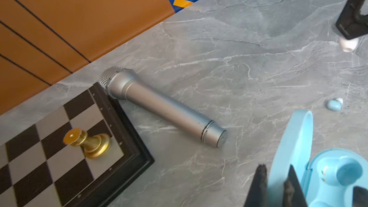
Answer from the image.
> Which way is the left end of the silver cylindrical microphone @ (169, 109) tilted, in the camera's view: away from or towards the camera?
Away from the camera.
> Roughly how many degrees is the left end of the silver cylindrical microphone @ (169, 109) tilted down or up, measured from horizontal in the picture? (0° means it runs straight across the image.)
Up by 30 deg.
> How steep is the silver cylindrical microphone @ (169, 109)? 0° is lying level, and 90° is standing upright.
4 deg.
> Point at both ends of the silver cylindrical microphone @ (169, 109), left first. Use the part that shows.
(104, 71) and (224, 141)
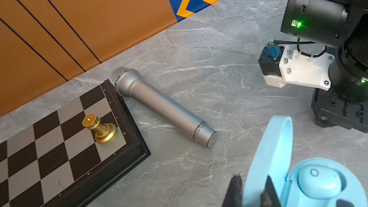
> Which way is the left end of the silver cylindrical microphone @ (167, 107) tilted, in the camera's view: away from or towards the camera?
Away from the camera.
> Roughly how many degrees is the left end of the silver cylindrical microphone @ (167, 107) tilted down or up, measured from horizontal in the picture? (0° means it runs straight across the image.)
Up by 35 deg.
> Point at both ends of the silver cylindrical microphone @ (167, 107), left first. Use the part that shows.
(113, 70) and (214, 141)
